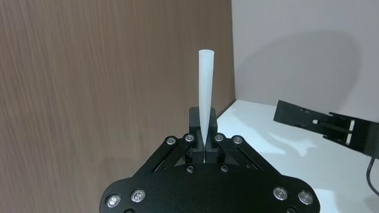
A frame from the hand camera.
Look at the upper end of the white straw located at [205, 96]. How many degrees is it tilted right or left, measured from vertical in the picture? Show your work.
Ends: upper [206, 49]; lower [204, 144]
Result: 1 degree right
